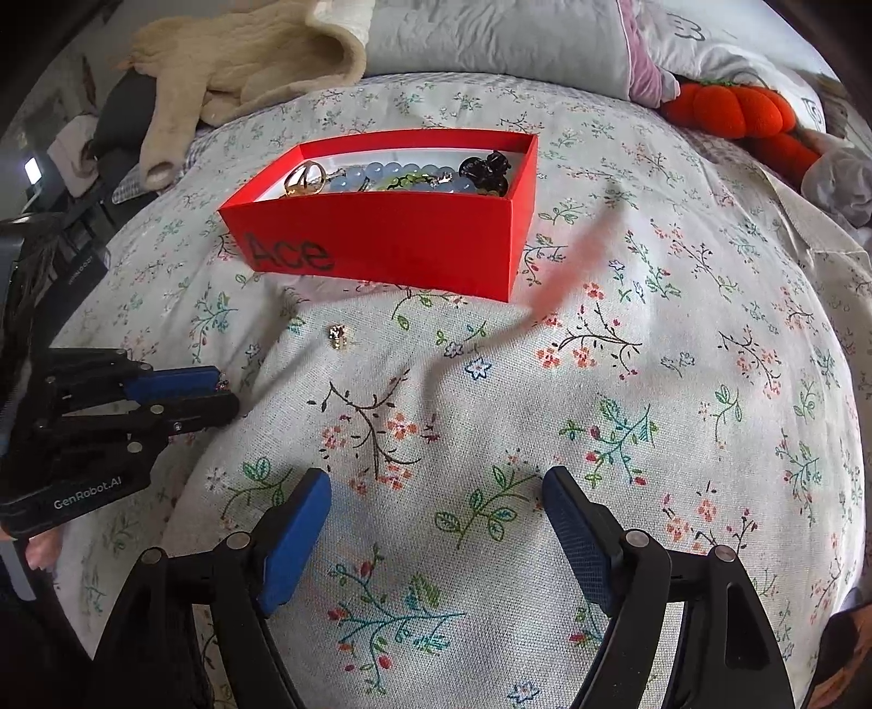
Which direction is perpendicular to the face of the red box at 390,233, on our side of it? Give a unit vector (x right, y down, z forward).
[-0.33, 0.79, -0.51]
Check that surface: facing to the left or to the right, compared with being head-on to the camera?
to the left
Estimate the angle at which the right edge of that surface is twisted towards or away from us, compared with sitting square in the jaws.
19° towards us
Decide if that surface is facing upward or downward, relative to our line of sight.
downward
